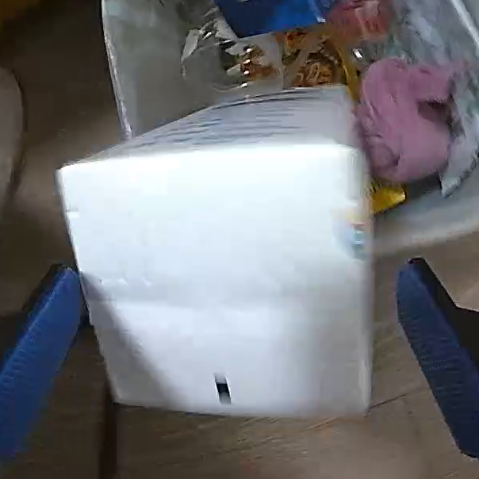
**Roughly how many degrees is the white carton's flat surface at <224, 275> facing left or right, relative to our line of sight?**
Left by 14°

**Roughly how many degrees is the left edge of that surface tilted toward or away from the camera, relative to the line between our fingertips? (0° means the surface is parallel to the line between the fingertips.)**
Away by 11°

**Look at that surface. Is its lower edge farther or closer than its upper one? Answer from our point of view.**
Farther

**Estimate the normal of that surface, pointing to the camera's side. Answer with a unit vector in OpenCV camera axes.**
(-0.19, 0.33, -0.93)

